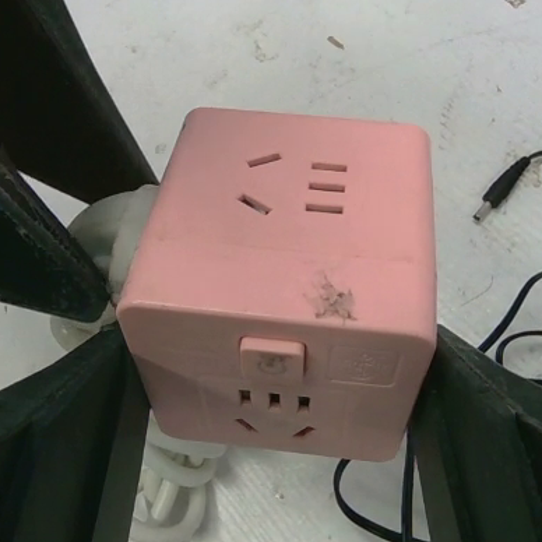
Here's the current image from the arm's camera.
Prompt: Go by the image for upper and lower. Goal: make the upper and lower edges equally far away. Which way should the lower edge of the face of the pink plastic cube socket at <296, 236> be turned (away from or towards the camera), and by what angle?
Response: Turn it away from the camera by 42 deg.

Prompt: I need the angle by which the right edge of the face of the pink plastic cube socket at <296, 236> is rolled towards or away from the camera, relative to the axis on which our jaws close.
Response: 0 deg.

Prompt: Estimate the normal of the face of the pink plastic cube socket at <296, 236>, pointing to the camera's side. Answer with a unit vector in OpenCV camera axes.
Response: [-0.03, -0.62, -0.78]

